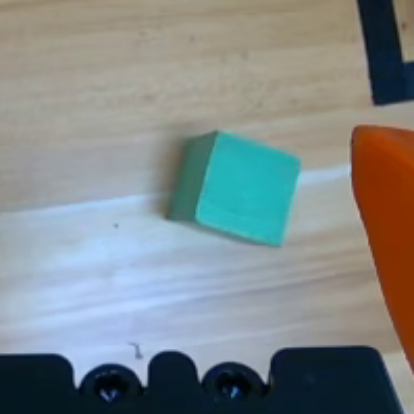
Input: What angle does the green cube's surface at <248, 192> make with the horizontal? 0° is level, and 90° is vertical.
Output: 1°
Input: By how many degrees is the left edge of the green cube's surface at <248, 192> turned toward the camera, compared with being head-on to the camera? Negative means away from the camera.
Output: 21
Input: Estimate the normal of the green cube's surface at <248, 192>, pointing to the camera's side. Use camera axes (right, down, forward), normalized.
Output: (0.32, -0.03, -0.95)
